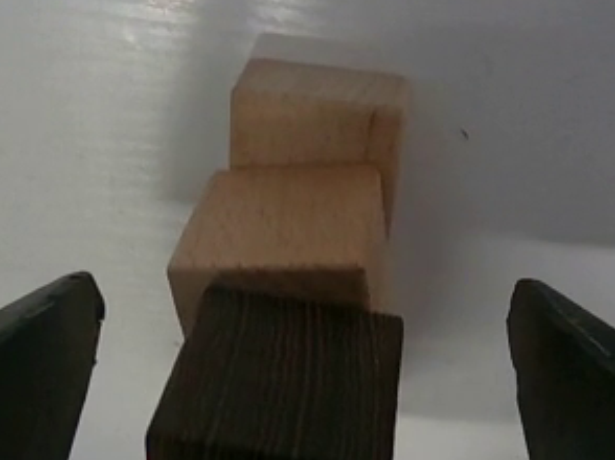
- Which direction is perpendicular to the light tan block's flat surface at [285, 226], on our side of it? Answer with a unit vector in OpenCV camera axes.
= [-0.13, -0.82, -0.55]
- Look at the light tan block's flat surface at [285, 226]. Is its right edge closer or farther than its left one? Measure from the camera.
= Closer.
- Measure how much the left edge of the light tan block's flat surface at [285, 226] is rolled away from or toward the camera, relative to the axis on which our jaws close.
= 6° away.
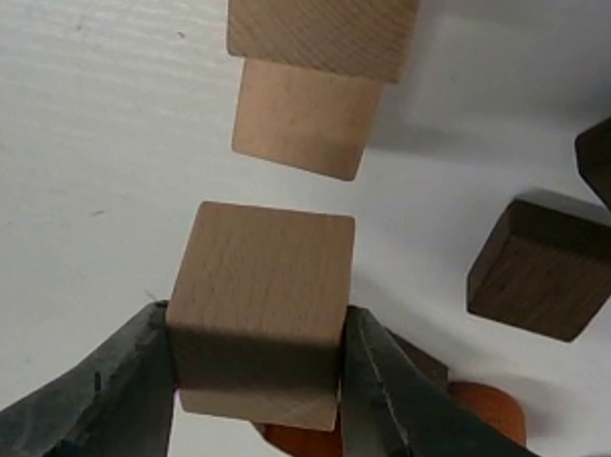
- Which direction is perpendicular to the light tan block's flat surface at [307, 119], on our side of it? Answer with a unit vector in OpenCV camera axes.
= [-0.18, 0.65, -0.73]
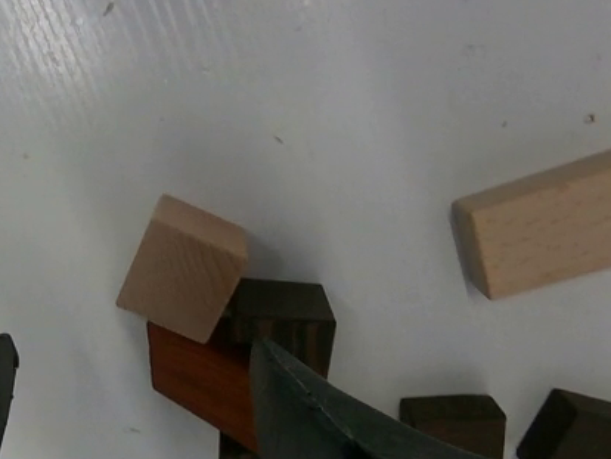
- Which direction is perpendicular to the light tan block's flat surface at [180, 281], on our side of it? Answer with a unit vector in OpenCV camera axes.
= [0.11, 0.29, -0.95]
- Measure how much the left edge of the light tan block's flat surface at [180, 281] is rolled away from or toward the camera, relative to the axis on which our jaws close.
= 7° away.
